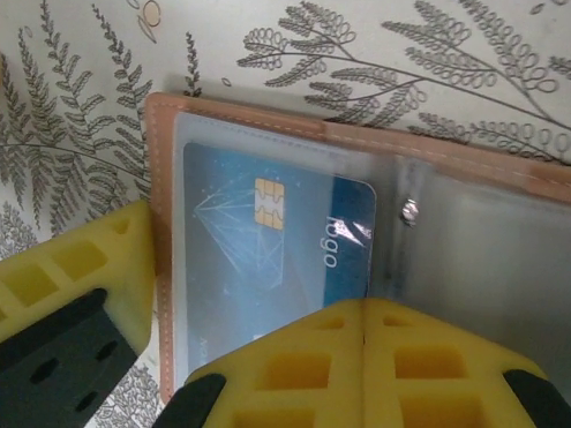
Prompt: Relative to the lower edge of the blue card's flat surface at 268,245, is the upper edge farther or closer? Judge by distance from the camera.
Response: closer

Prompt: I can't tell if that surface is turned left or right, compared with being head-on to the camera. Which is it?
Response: left

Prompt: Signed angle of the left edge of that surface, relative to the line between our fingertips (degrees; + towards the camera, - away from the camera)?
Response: -30

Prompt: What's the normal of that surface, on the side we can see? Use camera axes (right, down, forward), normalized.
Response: [-0.61, 0.28, -0.74]

